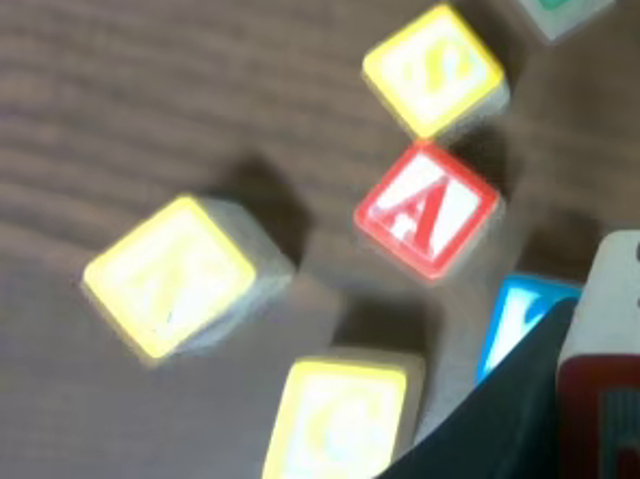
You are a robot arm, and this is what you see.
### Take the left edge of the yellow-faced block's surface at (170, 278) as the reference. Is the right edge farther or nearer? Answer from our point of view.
nearer

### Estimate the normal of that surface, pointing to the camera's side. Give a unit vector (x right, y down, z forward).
(-0.29, -0.01, -0.96)

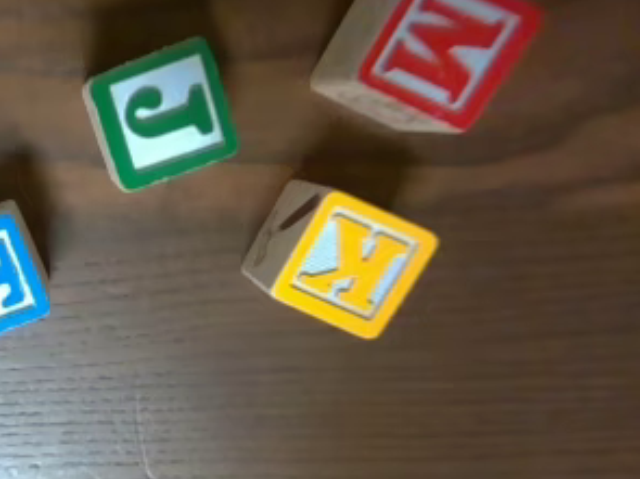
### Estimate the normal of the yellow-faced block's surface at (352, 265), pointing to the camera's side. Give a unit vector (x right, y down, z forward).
(0.33, 0.17, -0.93)

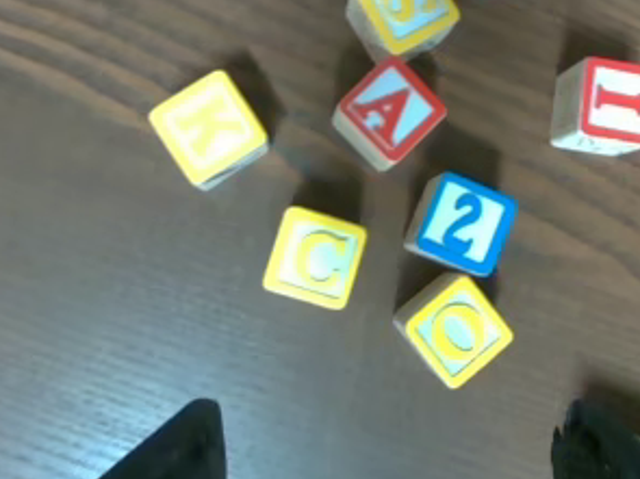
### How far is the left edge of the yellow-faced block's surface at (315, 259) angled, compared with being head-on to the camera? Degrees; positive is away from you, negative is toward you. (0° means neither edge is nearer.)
-2

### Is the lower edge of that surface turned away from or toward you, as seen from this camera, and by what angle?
away by 3 deg

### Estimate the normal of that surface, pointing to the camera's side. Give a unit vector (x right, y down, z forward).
(0.04, 0.02, -1.00)

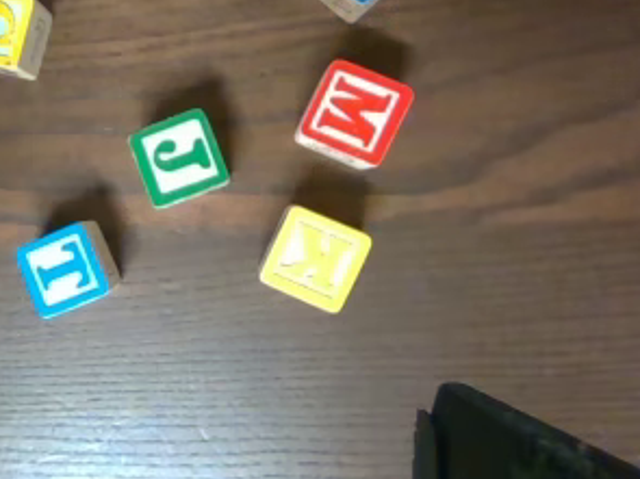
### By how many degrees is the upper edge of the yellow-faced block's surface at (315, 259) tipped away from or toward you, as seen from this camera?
toward by 5 deg

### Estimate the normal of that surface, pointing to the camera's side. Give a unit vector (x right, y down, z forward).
(0.06, 0.06, -1.00)

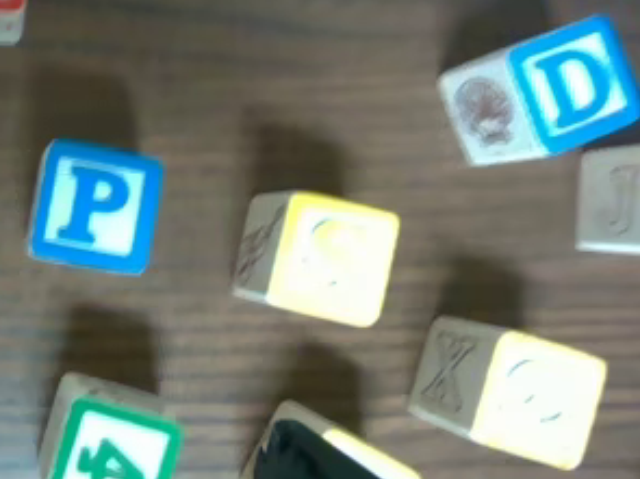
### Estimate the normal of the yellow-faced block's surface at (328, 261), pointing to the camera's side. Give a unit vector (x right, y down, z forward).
(0.40, 0.03, -0.91)

